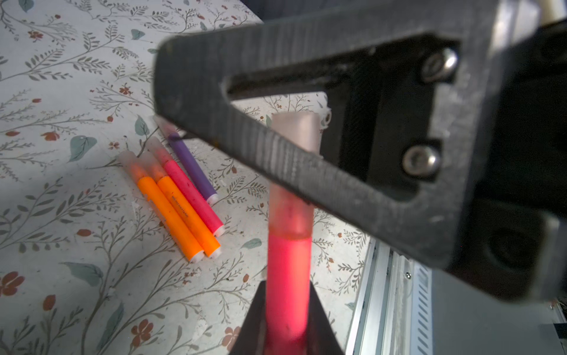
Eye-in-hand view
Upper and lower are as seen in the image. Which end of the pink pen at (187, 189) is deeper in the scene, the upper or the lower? Upper
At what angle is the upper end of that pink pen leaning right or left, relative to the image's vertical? Left by 37 degrees
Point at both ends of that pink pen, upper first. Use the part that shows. (149, 138) and (221, 234)
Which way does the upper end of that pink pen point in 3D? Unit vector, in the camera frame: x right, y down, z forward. x=-0.67, y=-0.73, z=0.14
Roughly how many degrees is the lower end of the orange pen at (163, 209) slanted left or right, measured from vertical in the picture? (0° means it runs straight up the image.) Right by 35 degrees
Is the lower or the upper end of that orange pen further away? Upper
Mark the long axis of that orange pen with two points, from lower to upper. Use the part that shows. (200, 260) and (123, 151)
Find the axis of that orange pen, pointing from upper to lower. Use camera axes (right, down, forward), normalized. x=0.66, y=0.74, z=-0.14
